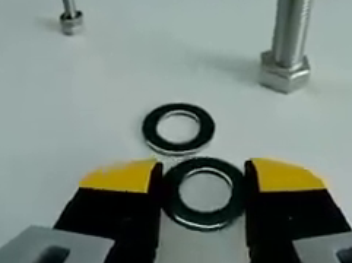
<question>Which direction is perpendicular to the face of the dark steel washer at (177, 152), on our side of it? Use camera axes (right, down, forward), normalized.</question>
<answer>[-0.03, -0.70, -0.71]</answer>
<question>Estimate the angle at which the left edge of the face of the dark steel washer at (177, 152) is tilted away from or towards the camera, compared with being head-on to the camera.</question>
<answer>2 deg away from the camera.</answer>
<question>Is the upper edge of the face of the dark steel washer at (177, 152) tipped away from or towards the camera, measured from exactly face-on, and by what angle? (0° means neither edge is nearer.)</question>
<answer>41 deg away from the camera.</answer>
